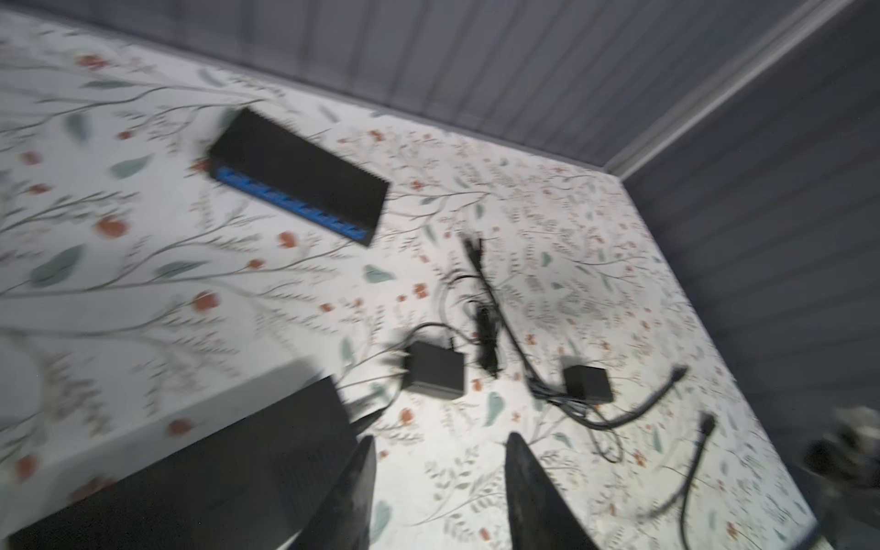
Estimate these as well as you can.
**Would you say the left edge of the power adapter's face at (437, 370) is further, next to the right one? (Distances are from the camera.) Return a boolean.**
False

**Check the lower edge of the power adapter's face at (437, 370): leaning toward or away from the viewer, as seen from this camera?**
Toward the viewer.

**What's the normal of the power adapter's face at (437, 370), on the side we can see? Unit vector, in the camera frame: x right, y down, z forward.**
x=0.48, y=-0.45, z=-0.75

